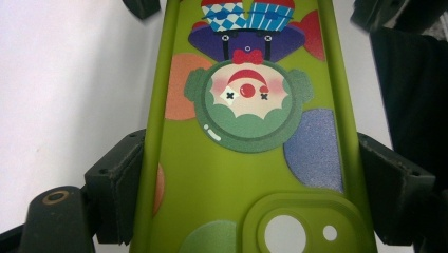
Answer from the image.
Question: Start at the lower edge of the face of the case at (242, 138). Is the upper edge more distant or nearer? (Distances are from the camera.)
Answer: More distant

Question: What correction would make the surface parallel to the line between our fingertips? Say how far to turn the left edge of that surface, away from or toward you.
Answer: Turn it toward me by 2 degrees

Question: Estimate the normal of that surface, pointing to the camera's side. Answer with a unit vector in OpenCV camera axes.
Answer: x=-0.03, y=-0.33, z=-0.94

